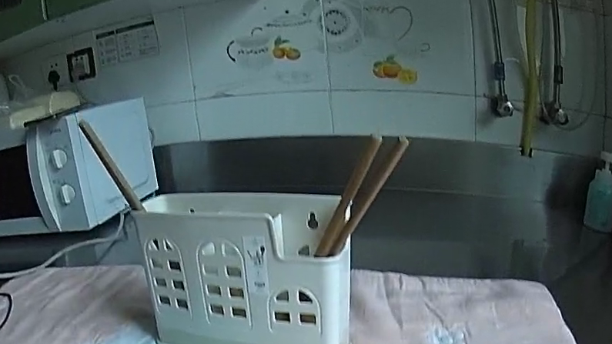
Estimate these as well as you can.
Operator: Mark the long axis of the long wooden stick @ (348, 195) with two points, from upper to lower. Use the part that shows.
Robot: (377, 134) and (318, 257)
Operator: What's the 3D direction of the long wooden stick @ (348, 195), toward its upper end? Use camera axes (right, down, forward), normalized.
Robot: x=0.23, y=-0.68, z=-0.70
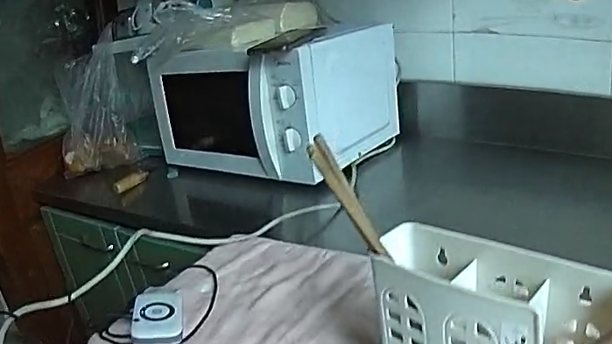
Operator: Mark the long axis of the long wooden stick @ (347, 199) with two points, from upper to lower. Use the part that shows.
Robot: (311, 138) and (385, 259)
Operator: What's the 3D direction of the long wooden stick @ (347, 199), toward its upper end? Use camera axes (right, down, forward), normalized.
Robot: x=-0.51, y=-0.81, z=-0.28
